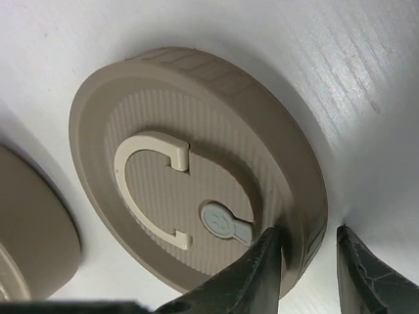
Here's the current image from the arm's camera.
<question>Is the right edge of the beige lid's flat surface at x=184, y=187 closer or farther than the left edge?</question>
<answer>Closer.</answer>
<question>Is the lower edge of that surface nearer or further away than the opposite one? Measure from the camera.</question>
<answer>Further away.</answer>
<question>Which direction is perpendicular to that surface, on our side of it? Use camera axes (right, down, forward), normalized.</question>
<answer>x=-0.61, y=0.47, z=-0.64</answer>
